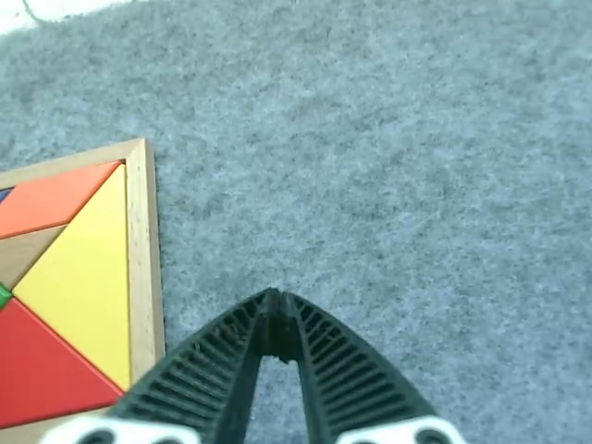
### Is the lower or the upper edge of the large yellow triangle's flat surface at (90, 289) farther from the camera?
upper

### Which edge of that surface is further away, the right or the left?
left

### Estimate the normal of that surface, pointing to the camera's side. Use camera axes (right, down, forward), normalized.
x=-0.15, y=-0.37, z=-0.92

